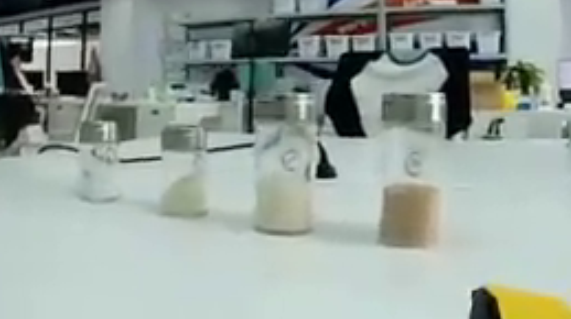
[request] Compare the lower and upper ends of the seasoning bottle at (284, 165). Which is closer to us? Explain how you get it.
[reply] Ends: upper (285, 95); lower (281, 234)
Axis, lower to upper (right, down, forward): [0.02, -0.99, -0.15]
Result: Upper.
